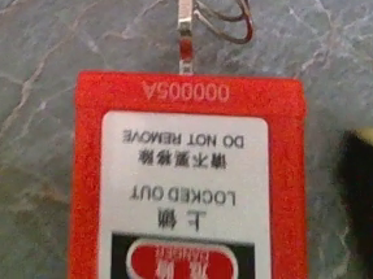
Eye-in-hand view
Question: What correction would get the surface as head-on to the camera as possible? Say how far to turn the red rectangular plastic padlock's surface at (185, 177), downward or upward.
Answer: Turn it upward by 11°

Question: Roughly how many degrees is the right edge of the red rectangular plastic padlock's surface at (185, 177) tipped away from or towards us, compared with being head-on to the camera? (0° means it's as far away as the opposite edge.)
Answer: Towards us by 1°

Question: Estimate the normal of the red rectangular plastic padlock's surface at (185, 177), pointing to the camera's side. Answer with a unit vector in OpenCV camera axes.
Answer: x=-0.02, y=0.12, z=-0.99

